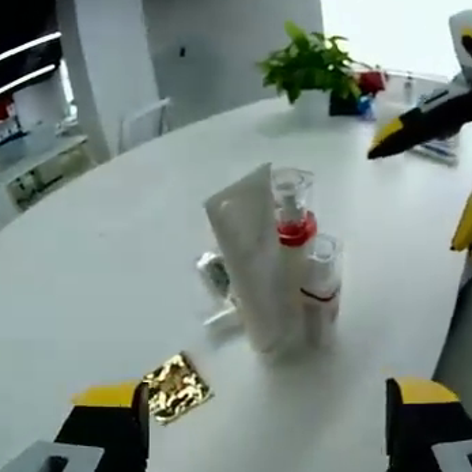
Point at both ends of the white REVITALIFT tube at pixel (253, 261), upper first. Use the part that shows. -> (234, 170) and (273, 352)
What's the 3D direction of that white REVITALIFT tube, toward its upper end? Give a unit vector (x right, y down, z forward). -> [-0.20, -0.84, -0.51]
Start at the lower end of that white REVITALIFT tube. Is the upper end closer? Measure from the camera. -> yes
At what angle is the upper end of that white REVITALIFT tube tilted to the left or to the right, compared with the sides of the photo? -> 12° left
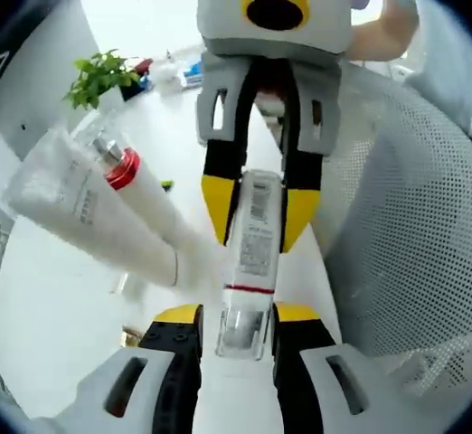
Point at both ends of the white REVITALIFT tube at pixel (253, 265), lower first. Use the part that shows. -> (238, 358) and (264, 170)
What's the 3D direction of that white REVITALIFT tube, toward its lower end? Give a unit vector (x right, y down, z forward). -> [-0.16, 0.89, -0.43]
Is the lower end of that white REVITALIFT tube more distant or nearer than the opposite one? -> nearer
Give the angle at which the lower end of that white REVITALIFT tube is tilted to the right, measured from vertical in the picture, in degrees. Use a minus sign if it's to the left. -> -8
